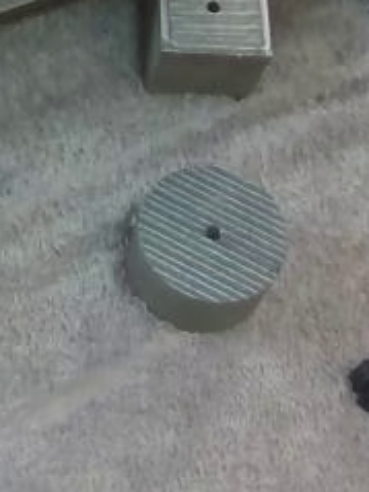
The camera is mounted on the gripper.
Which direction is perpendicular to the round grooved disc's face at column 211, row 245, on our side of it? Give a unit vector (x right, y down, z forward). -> x=0.18, y=-0.40, z=-0.90
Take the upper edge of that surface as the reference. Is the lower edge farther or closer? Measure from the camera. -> Closer.
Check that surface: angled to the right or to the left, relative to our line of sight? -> Right.
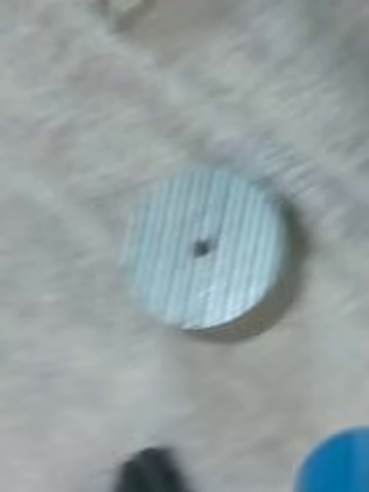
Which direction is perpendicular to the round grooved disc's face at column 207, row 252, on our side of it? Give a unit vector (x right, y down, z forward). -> x=-0.30, y=-0.24, z=-0.92
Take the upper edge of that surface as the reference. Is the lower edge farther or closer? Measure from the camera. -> Closer.
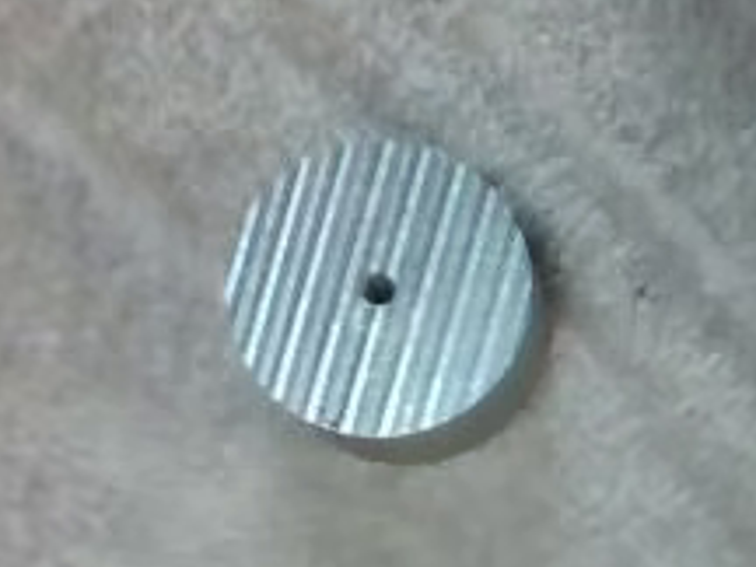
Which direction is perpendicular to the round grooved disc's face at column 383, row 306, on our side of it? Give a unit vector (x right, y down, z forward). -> x=-0.17, y=-0.23, z=-0.96
